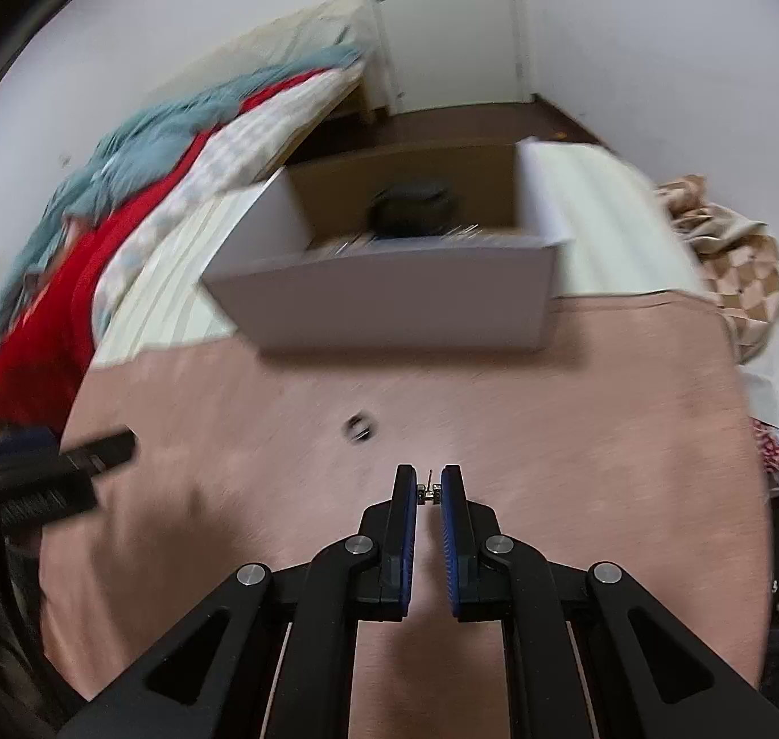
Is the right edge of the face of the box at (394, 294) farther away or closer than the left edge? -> Closer.
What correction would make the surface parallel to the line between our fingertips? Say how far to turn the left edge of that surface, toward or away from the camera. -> Turn it 6° toward the camera.
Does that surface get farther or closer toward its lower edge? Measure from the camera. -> Farther.
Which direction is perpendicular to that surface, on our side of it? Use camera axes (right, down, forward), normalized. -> x=-0.15, y=0.85, z=-0.50
